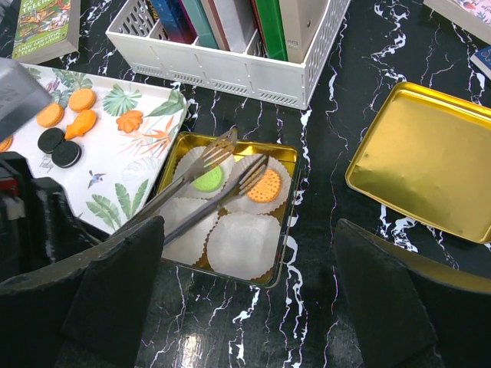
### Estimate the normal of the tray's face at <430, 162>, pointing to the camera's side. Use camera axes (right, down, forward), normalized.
(-0.20, -0.36, -0.91)

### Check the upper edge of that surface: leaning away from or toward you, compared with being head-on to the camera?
away

